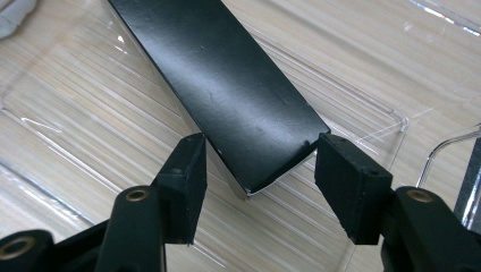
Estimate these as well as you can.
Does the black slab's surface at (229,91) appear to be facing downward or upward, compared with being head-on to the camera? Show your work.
Normal (right, down, forward): [0.06, -0.26, -0.96]
Result: Upward
